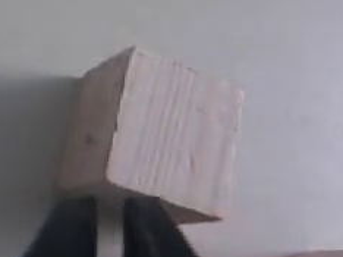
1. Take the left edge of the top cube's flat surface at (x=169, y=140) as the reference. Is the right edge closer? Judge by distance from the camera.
No
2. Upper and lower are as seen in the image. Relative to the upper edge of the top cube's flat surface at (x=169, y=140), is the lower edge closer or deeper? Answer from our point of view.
Closer
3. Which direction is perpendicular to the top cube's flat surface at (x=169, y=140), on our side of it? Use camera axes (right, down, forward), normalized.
x=0.49, y=-0.18, z=-0.85
